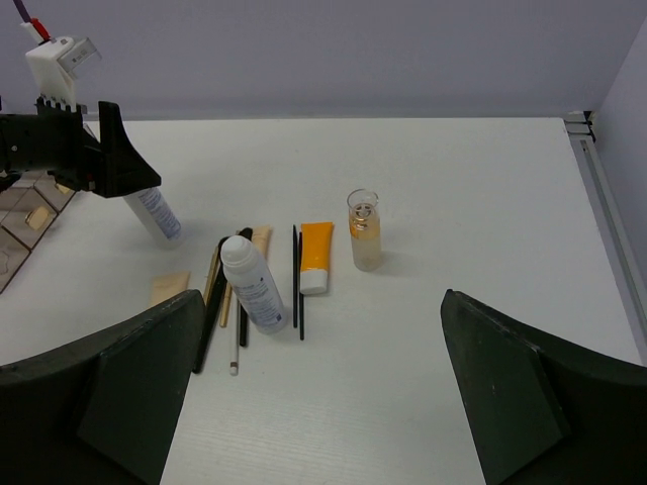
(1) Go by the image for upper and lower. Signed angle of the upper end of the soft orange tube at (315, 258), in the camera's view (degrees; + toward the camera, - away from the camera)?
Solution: -40
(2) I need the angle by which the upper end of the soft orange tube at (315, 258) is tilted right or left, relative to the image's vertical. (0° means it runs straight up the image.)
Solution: right by 3°
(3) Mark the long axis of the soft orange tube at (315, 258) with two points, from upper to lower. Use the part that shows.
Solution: (317, 221) and (313, 295)
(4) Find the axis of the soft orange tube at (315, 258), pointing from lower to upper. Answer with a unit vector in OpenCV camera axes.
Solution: (0.03, -0.74, 0.67)
